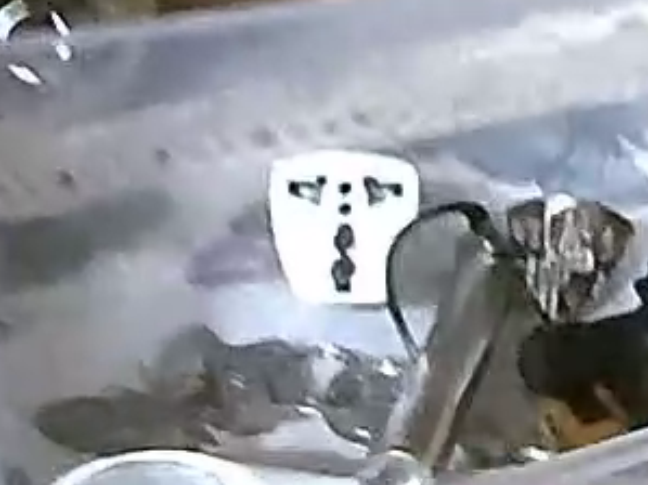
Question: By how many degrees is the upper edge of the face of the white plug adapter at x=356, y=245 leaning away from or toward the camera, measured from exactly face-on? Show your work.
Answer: Normal (right, down, forward): [-0.06, 0.00, -1.00]
Result: 0 degrees

